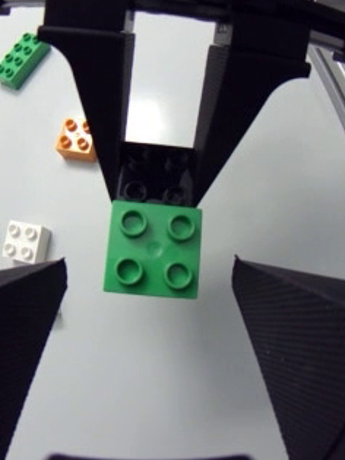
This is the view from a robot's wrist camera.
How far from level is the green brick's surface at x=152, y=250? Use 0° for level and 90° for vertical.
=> 11 deg
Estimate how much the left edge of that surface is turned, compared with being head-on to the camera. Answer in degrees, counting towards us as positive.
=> 4
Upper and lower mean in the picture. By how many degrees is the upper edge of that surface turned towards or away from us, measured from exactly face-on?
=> Away by 3 deg
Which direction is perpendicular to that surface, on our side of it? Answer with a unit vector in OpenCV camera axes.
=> [0.12, -0.12, -0.99]
